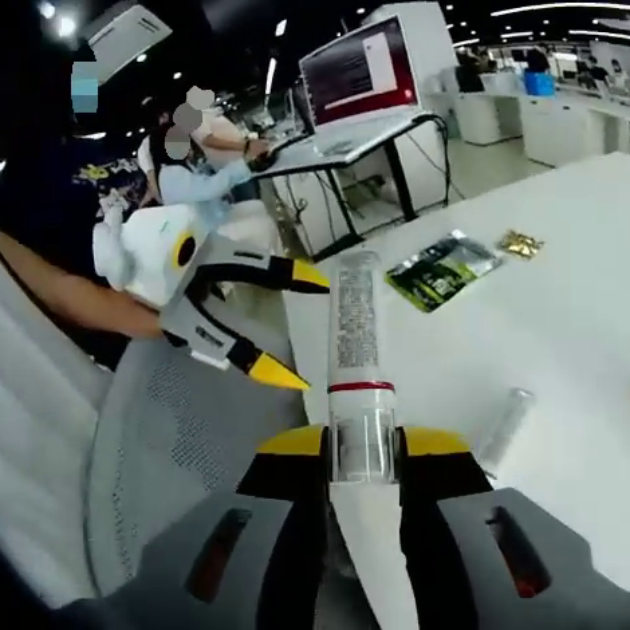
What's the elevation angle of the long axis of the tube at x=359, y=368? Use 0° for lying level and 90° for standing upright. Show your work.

Ends: lower x=366, y=483; upper x=353, y=251
Axis, upper to lower (right, down, forward): x=-0.04, y=0.84, z=-0.54
Up: x=-0.40, y=-0.67, z=-0.62
Result: 13°

